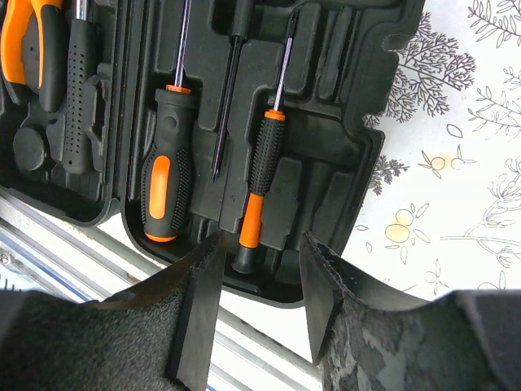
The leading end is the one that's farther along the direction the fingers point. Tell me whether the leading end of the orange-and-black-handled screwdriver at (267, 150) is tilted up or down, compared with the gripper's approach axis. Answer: up
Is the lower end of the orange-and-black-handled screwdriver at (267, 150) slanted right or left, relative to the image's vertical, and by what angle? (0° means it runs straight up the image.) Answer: 12 deg left
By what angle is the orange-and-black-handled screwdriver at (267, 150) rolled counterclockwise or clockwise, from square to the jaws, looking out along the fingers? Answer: 14 deg clockwise
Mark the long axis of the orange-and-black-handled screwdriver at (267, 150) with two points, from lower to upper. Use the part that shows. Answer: (242, 273) and (295, 13)
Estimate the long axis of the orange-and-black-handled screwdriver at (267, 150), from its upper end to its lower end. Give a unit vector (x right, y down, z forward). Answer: x=-0.20, y=0.95, z=0.24
